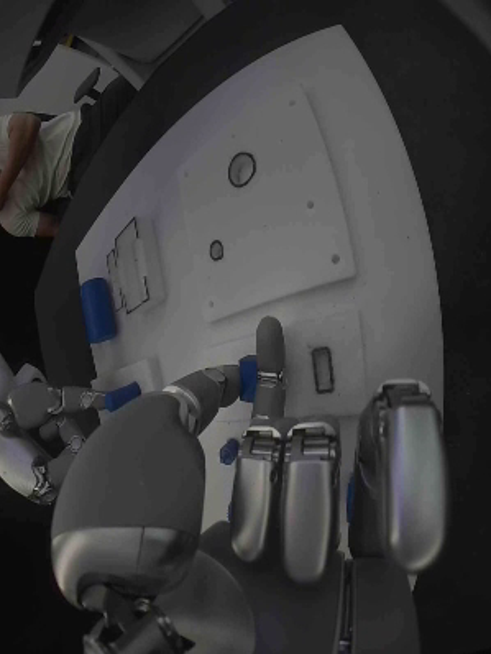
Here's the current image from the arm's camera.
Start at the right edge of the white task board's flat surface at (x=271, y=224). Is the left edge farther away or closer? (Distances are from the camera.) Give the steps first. Normal (right, down, forward): x=-0.46, y=0.06, z=-0.88
Result: farther away
